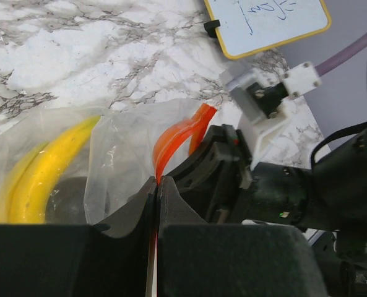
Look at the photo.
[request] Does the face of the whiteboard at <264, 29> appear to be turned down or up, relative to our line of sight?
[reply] up
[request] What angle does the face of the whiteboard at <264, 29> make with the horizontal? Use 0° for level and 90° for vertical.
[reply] 33 deg
